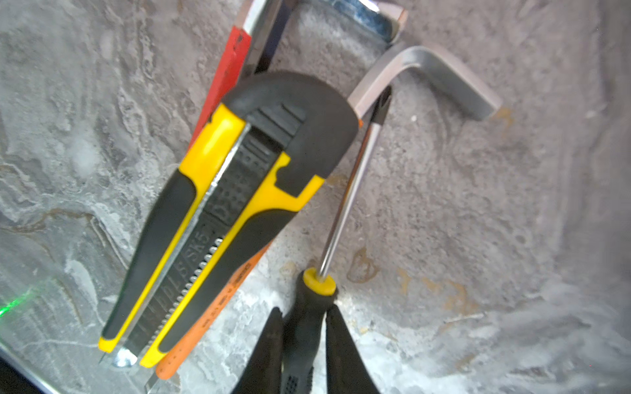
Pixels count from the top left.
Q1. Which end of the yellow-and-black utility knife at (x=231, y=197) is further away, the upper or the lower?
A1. the lower end

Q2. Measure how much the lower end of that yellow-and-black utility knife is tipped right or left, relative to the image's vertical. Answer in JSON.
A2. {"direction": "left", "degrees": 37}

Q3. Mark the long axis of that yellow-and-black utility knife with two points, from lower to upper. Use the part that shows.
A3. (x=107, y=358) and (x=323, y=75)

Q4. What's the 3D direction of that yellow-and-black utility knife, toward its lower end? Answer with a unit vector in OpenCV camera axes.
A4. x=-0.67, y=0.68, z=0.30

